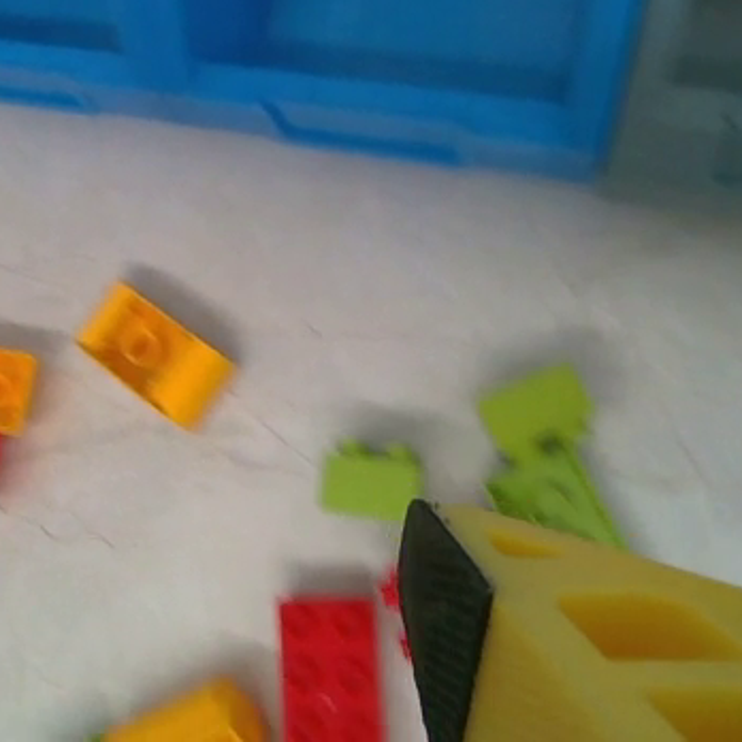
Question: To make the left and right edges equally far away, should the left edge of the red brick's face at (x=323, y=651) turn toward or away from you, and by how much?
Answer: Turn it 8° toward me.

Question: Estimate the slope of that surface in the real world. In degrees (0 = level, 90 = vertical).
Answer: 2°.

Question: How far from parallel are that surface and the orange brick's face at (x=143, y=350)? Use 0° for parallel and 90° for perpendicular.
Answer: 6°.

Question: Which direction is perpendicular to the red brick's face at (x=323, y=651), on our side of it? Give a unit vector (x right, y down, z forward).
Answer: (-0.08, -0.16, -0.98)

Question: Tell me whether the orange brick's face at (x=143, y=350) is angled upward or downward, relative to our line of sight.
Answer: Up.

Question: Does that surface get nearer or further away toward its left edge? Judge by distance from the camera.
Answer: Further away.

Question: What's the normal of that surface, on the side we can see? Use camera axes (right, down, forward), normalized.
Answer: (-0.18, -0.13, -0.97)

